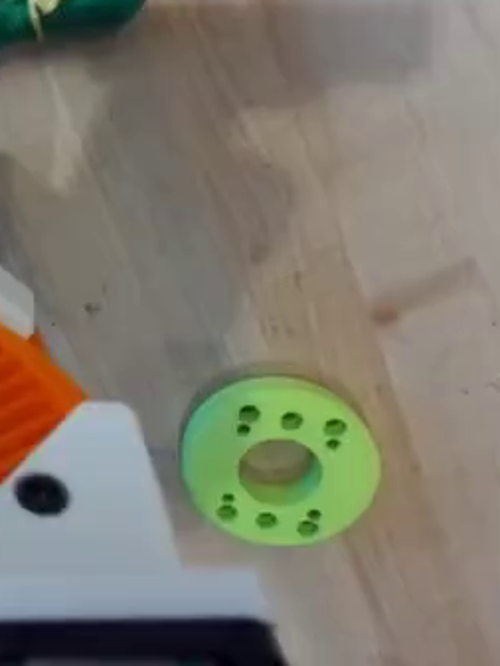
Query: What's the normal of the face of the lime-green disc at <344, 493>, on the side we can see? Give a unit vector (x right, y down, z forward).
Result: x=0.15, y=0.35, z=-0.92
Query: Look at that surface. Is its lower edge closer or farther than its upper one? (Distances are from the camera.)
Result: farther
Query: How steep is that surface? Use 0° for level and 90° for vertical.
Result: 2 degrees
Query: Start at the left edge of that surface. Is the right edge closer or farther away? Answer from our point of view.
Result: farther away
